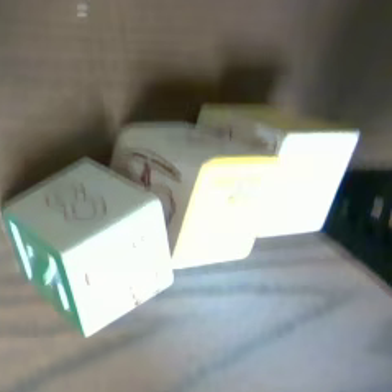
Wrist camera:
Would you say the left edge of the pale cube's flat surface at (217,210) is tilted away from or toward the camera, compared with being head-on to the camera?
toward
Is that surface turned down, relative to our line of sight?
yes
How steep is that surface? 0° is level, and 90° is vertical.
1°
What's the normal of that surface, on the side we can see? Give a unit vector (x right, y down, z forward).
(0.73, 0.39, -0.57)
